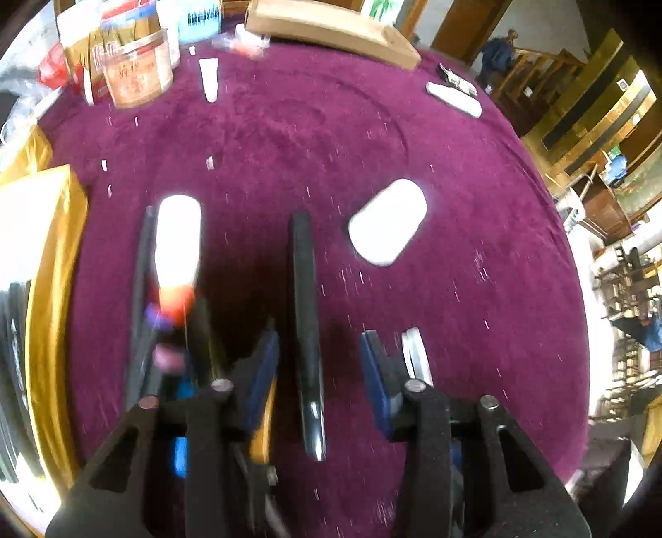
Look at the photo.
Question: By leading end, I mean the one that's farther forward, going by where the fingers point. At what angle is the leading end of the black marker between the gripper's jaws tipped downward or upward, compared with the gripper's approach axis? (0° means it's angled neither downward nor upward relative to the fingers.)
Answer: 51° up

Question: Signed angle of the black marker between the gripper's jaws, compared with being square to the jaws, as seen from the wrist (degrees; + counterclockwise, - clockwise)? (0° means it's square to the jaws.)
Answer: 5

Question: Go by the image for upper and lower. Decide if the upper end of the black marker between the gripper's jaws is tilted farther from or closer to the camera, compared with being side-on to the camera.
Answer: Farther

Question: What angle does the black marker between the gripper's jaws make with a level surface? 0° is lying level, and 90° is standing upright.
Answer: 4°

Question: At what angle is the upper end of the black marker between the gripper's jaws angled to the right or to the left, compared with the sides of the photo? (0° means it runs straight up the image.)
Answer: 4° left

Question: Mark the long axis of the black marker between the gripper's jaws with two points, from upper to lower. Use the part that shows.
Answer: (299, 211) and (315, 462)

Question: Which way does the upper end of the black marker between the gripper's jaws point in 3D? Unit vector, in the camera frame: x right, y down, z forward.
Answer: [-0.09, -0.91, 0.41]

